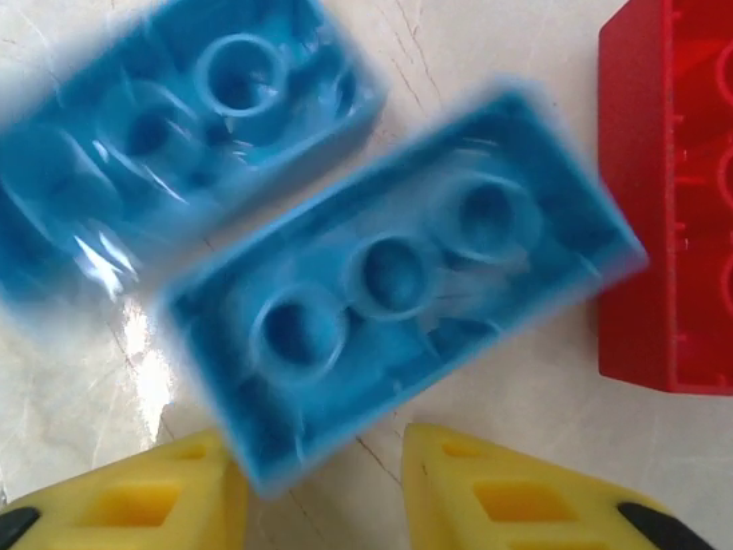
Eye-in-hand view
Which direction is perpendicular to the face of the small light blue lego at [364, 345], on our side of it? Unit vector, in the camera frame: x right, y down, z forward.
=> (0.06, -0.08, -1.00)
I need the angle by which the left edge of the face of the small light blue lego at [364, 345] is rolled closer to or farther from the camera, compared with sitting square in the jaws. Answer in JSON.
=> {"direction": "farther", "degrees": 1}
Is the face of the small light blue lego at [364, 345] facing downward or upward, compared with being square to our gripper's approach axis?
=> up
